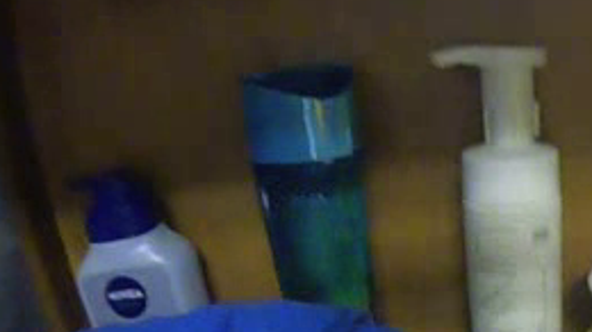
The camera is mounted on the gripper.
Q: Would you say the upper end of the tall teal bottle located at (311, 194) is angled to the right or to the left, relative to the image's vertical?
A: left
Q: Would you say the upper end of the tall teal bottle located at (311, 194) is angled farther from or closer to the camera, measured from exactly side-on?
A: closer
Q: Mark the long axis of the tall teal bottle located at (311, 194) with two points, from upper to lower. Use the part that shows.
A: (292, 67) and (336, 321)
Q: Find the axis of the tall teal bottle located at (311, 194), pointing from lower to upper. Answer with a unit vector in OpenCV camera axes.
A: [-0.16, -0.92, -0.36]
